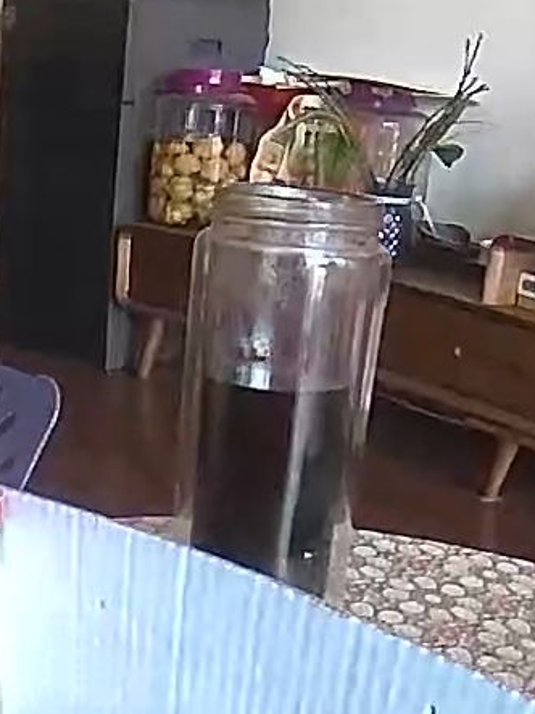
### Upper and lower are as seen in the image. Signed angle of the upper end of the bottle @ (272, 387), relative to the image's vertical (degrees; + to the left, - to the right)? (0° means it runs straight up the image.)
-6

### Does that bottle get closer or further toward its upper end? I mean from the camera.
closer

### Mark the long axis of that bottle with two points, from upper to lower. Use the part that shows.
(295, 185) and (251, 592)

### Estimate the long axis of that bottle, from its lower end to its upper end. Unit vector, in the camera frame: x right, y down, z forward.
[0.09, -0.96, -0.25]

